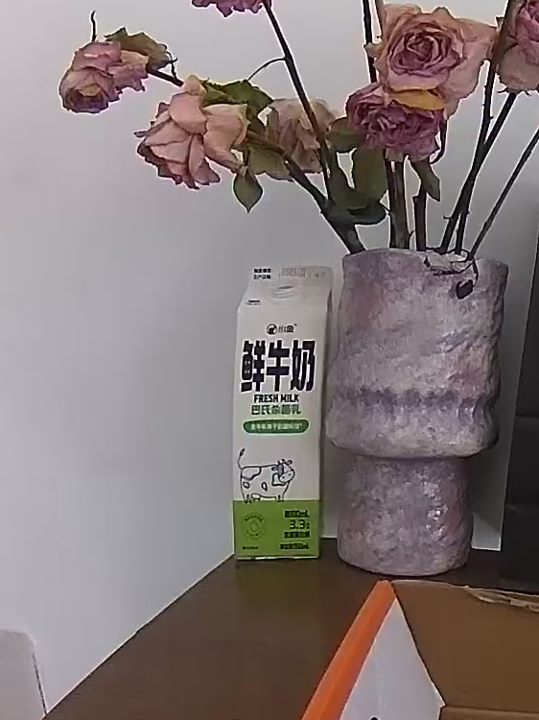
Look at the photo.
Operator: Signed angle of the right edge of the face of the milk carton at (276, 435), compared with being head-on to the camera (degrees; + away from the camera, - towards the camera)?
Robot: -8
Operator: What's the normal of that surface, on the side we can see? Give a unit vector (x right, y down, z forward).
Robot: x=-0.15, y=0.03, z=-0.99
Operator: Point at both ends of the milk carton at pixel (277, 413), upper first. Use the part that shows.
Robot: (283, 266) and (280, 560)
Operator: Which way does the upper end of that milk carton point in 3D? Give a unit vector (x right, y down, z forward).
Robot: x=-0.01, y=-1.00, z=-0.02
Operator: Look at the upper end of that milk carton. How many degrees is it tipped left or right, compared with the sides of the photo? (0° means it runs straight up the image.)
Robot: 0°
